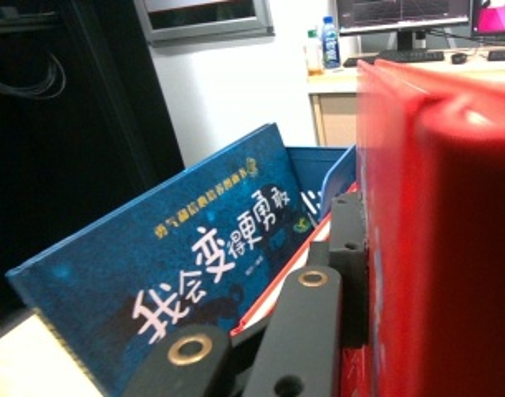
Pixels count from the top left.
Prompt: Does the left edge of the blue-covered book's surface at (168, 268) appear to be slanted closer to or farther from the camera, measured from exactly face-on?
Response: Closer.

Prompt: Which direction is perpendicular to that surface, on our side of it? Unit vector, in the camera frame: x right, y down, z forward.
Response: x=0.76, y=-0.08, z=-0.65

